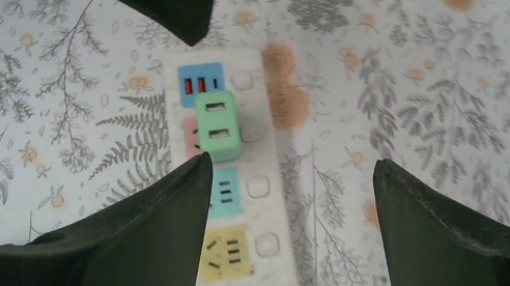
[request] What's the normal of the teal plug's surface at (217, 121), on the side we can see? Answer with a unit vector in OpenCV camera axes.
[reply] x=0.07, y=-0.23, z=-0.97
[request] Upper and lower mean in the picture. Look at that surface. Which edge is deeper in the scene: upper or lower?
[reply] upper
